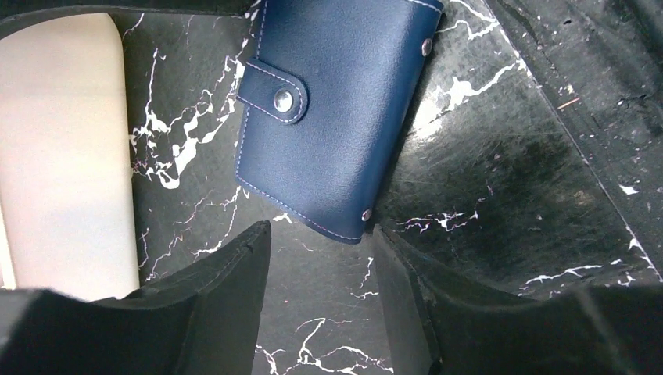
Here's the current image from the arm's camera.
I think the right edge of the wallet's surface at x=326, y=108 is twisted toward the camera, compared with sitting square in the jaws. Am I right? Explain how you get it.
Normal (right, down, forward): x=-0.45, y=0.20, z=-0.87
Line between the fingertips: x=1.00, y=0.00, z=0.02
Result: yes
